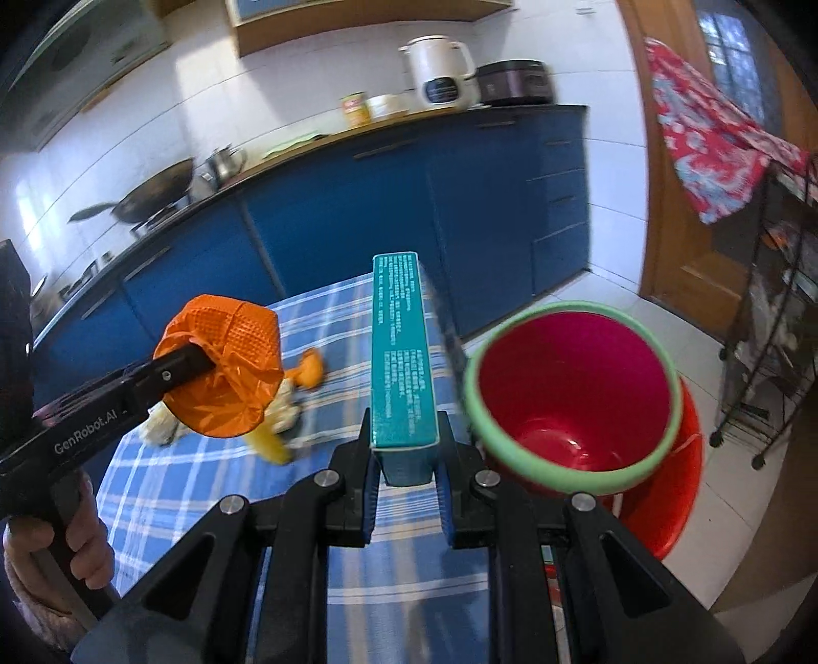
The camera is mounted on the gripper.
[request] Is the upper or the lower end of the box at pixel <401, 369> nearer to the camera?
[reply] Lower
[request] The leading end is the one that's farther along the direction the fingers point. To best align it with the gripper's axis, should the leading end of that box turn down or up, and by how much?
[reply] Turn it 38° down
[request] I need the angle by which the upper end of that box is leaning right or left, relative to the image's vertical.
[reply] 3° left
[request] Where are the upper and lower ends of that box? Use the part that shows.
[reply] <395, 252> and <409, 486>
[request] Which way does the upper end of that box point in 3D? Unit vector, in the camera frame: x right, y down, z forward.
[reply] (-0.06, -0.79, 0.61)
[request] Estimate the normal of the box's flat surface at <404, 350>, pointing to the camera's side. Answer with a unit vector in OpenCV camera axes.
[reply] (-0.05, -0.63, -0.78)
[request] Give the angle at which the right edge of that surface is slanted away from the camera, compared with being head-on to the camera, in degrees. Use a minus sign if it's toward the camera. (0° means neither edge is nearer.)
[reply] -4
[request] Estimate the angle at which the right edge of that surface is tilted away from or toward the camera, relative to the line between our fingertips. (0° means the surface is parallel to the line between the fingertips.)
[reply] 3° toward
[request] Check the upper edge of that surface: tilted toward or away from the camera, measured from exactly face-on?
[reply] Away
